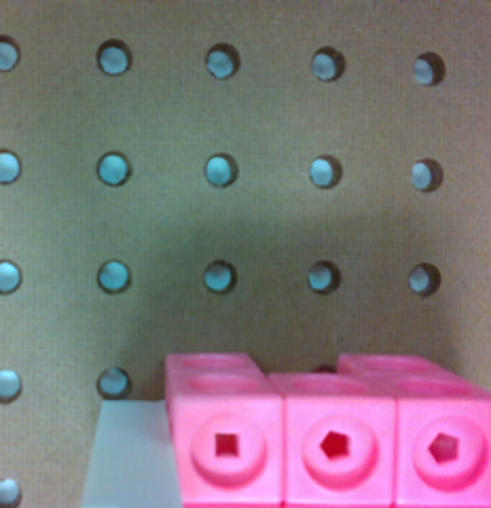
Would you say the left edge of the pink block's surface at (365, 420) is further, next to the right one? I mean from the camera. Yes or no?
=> No
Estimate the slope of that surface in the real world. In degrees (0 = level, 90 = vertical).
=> 6 degrees
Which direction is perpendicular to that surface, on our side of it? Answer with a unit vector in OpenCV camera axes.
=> [0.18, -0.04, -0.98]
